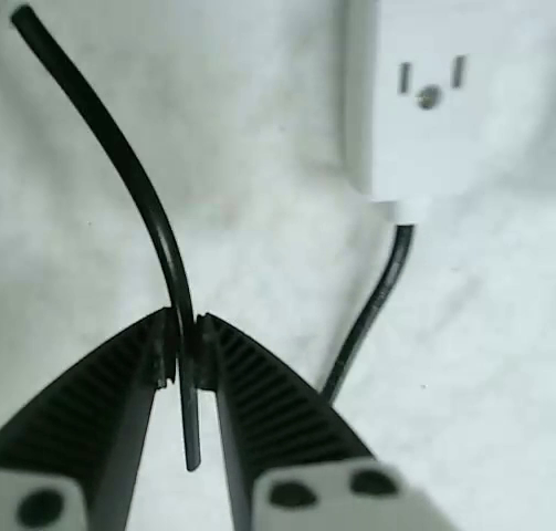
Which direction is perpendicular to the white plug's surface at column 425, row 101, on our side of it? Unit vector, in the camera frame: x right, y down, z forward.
x=0.17, y=0.38, z=-0.91
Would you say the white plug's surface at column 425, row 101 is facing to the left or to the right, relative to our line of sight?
Right
